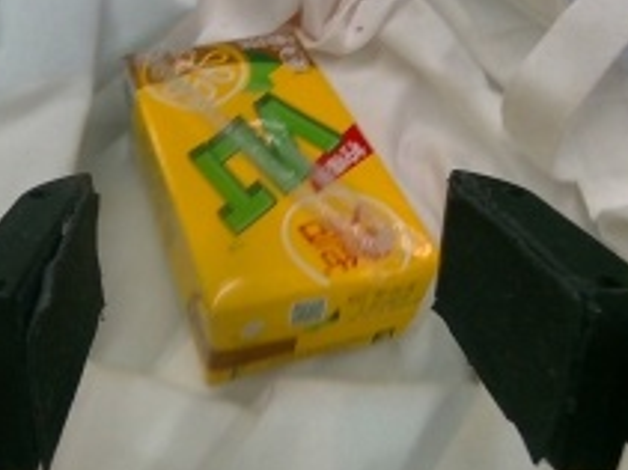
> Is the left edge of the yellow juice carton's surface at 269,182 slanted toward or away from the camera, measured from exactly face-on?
toward
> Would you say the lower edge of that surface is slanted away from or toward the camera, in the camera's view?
toward
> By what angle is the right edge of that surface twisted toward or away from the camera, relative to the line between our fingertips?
3 degrees away
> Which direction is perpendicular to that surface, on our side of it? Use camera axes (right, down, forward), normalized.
(0.18, -0.60, -0.78)
